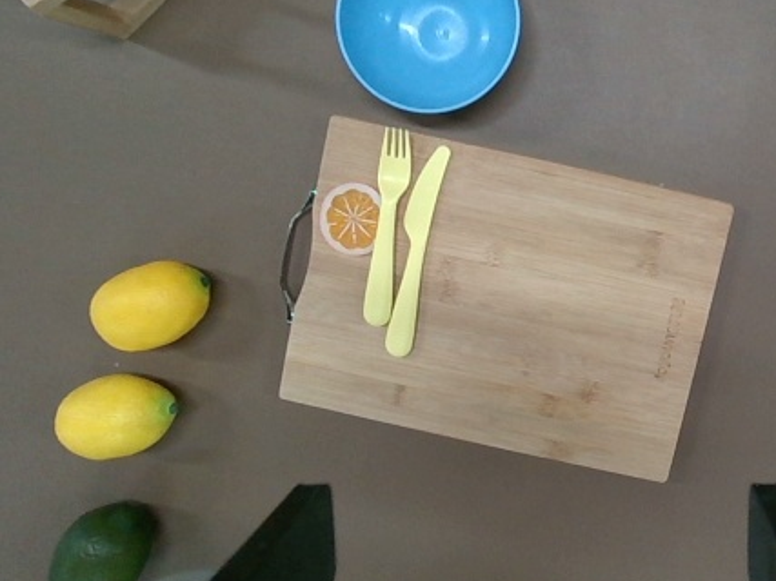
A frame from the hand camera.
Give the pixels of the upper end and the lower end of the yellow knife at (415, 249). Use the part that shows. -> (433, 143) and (398, 356)
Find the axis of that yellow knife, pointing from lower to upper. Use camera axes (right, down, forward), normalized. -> (0.14, -0.97, -0.22)
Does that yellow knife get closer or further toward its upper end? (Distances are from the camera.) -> Closer.
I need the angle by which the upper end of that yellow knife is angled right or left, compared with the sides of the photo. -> 9 degrees right.
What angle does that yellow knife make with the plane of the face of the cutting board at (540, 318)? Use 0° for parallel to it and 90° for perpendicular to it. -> 0 degrees.
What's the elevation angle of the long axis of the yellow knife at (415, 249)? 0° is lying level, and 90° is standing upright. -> 0 degrees.
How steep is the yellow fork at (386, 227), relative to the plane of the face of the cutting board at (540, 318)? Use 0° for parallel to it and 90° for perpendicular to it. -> 0 degrees.
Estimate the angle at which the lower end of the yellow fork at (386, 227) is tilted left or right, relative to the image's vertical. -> 7 degrees left.
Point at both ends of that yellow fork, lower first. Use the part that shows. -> (375, 325) and (398, 129)
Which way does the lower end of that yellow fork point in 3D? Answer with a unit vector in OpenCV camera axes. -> (-0.10, 0.97, 0.20)
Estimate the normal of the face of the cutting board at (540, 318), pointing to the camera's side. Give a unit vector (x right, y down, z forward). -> (-0.27, 0.17, -0.95)
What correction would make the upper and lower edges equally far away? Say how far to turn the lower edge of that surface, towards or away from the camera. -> Turn it 12 degrees towards the camera.
